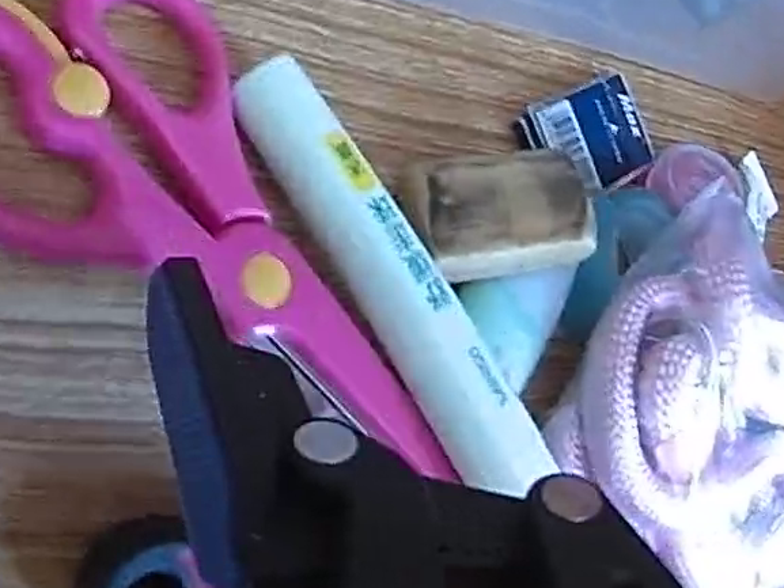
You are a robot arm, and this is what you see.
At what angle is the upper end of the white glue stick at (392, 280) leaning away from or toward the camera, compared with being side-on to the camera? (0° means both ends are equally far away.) 6 degrees toward
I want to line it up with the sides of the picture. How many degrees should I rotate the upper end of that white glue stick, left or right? Turn it 32 degrees right
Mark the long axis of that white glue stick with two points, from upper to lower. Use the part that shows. (252, 68) and (519, 496)
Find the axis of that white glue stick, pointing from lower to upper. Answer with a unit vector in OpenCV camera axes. [-0.54, -0.83, -0.11]
